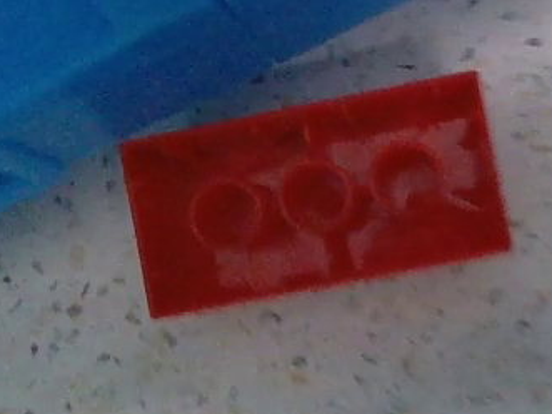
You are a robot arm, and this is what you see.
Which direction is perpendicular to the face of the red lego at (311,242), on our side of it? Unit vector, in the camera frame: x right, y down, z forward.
(-0.24, -0.07, -0.97)
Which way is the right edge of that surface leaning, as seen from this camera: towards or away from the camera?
towards the camera
